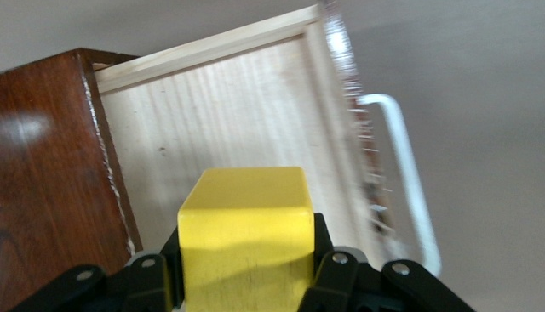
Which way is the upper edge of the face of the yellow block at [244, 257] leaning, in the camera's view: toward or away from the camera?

Toward the camera.

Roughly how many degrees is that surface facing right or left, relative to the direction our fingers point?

1 degree right.

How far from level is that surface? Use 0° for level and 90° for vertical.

10 degrees.

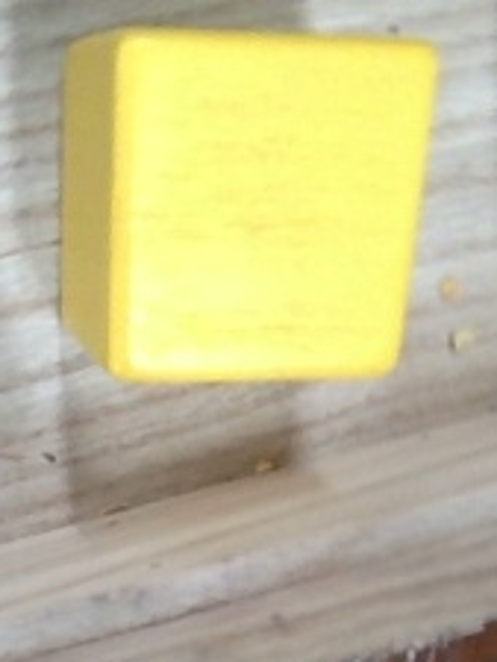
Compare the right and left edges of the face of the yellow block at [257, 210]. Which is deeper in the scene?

The right edge.

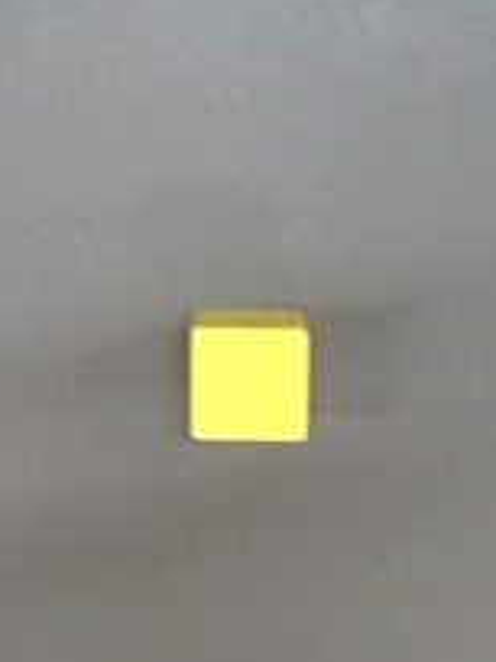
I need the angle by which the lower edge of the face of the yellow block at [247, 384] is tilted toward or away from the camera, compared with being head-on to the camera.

11 degrees away from the camera.

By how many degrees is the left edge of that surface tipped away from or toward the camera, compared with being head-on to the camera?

1 degree away from the camera.

